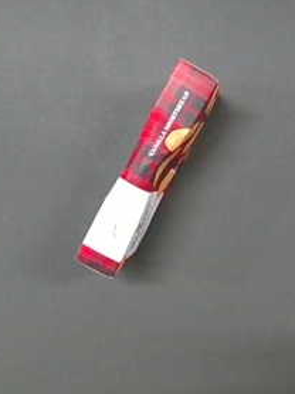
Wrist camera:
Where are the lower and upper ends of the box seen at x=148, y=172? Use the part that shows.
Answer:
x=97, y=271 and x=201, y=69
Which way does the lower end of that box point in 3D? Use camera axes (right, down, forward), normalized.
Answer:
[-0.46, 0.88, 0.12]
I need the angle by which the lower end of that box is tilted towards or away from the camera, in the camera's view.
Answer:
Away by 5 degrees
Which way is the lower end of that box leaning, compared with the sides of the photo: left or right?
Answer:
Left
